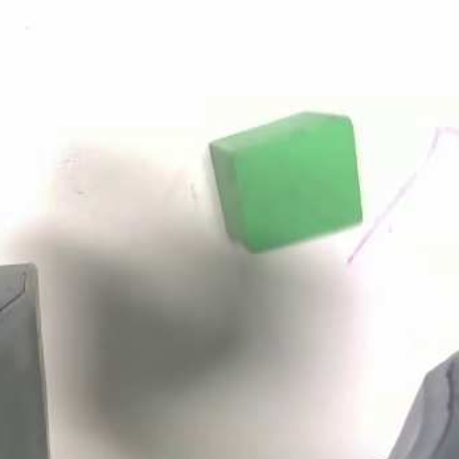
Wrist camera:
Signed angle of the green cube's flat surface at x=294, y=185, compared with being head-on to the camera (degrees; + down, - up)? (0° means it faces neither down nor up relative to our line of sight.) 10
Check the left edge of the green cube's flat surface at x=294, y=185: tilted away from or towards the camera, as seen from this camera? Towards
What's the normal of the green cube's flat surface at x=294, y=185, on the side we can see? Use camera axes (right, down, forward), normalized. x=0.22, y=0.24, z=-0.95
